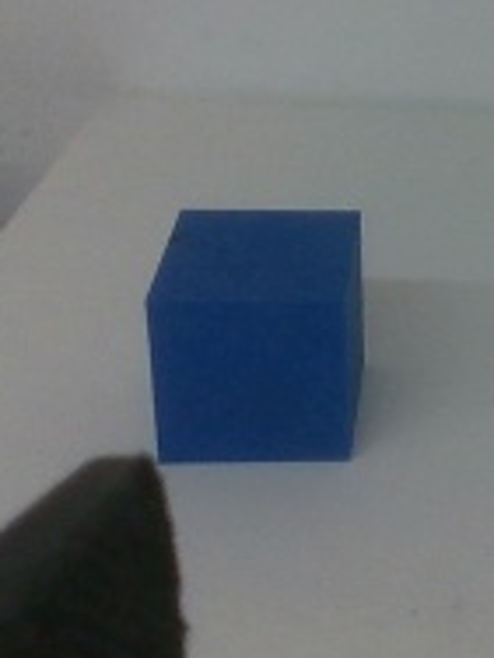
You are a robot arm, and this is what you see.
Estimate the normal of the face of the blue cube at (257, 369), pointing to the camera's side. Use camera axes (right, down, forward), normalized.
[-0.16, 0.53, -0.83]
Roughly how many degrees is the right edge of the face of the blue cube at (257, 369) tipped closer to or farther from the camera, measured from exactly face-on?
11 degrees closer.
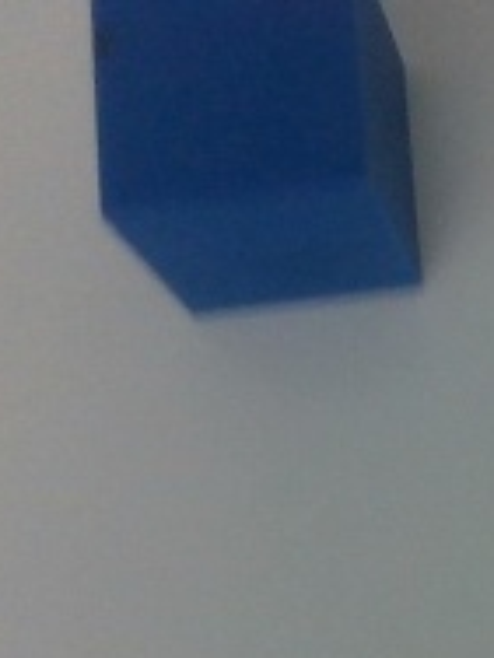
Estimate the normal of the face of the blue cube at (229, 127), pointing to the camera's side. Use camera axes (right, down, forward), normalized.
[-0.34, -0.33, -0.88]
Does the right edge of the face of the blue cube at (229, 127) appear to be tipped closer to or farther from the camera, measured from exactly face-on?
Closer.
